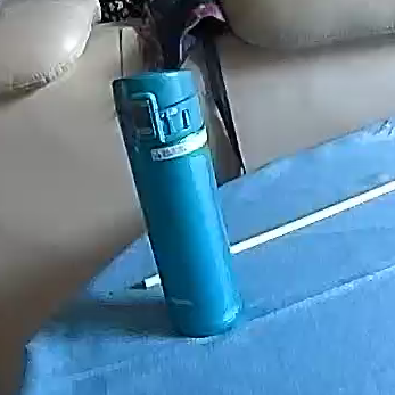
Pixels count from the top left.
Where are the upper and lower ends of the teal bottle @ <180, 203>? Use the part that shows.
<148, 71> and <212, 336>
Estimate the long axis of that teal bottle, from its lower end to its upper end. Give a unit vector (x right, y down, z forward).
(-0.20, -0.88, -0.44)
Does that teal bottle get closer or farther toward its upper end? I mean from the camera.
Closer.
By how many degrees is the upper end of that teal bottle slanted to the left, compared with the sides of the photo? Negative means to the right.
14
